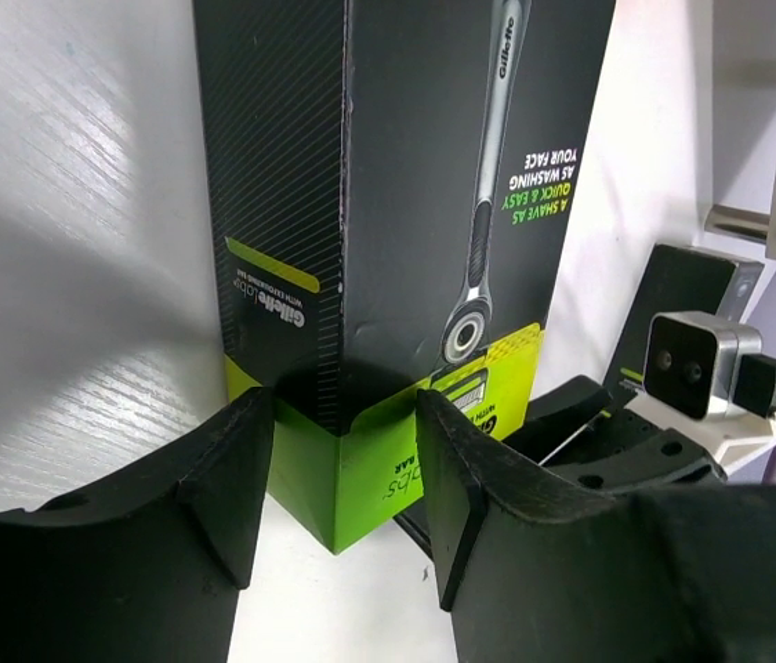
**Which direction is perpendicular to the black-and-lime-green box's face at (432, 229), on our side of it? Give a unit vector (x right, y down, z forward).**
x=0.71, y=0.34, z=-0.62

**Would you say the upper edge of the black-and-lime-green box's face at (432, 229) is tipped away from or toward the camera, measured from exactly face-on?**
toward

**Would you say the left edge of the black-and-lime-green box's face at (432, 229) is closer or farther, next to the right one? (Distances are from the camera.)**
closer

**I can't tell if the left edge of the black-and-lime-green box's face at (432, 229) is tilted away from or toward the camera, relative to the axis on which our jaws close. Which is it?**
toward

